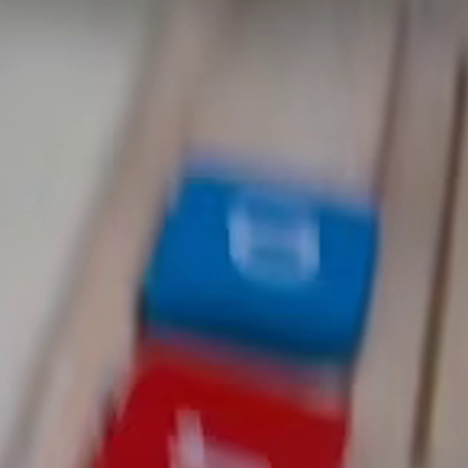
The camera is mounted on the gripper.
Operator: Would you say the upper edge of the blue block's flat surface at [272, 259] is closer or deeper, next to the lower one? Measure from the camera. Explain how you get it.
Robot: Normal (right, down, forward): (0.21, -0.80, -0.57)
Result: deeper
